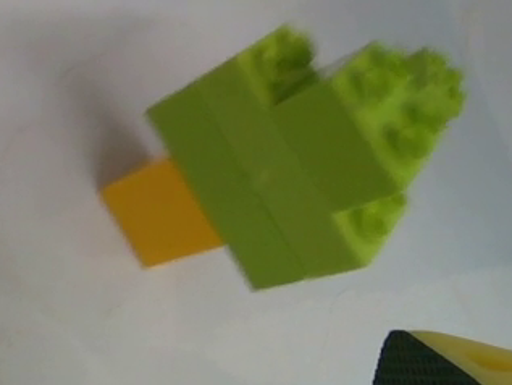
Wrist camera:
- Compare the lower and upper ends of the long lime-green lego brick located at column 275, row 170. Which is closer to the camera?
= the upper end
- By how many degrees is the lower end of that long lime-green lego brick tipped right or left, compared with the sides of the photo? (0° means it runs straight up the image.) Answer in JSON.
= {"direction": "right", "degrees": 32}
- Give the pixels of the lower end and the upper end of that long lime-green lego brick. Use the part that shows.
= column 342, row 277 and column 212, row 71
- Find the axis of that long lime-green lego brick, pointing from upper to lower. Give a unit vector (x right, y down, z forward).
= [0.51, 0.84, 0.20]
